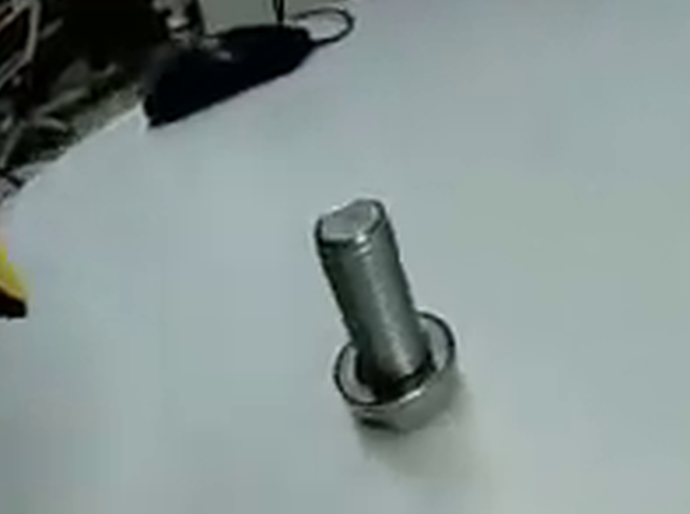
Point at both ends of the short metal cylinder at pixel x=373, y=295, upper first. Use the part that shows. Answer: x=343, y=205 and x=406, y=384
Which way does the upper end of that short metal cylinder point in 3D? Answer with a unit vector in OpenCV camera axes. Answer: [-0.31, -0.78, -0.54]
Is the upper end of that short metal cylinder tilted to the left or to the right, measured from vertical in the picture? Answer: Left
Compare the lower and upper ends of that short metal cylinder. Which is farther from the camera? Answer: Lower
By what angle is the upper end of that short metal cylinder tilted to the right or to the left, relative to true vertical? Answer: 0°
